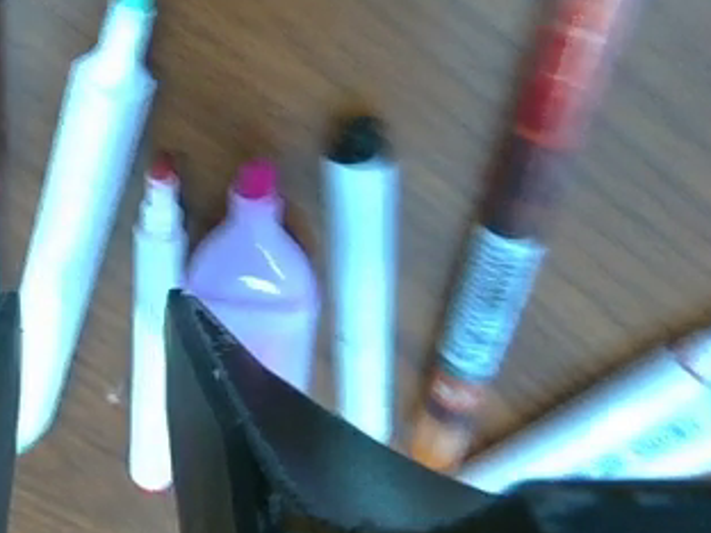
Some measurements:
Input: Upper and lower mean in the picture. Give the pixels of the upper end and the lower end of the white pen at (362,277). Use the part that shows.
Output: (358,117) and (366,442)
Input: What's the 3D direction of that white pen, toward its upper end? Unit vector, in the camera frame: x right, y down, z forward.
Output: x=-0.02, y=-0.77, z=-0.64
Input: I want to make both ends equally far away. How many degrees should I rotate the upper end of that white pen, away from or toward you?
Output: Turn it away from me by 42°
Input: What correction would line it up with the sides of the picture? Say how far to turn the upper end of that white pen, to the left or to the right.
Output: Turn it to the right by 1°
